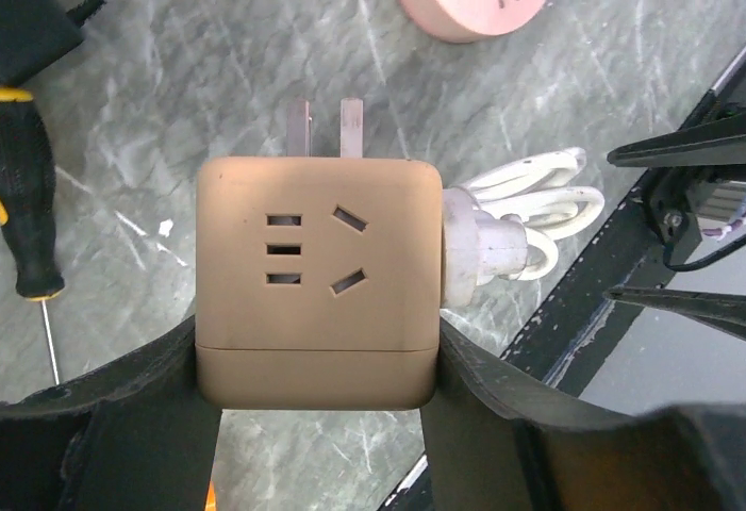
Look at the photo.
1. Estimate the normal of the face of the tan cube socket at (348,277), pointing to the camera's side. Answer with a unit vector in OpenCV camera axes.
[0.10, 0.04, -0.99]
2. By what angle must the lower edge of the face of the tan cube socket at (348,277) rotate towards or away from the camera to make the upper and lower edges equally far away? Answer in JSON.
{"turn": "towards", "degrees": 5}
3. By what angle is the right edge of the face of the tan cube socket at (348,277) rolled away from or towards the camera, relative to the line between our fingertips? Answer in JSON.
{"direction": "away", "degrees": 2}
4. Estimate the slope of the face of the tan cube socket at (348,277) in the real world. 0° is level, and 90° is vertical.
28°
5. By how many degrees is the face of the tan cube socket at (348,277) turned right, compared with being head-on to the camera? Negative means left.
3
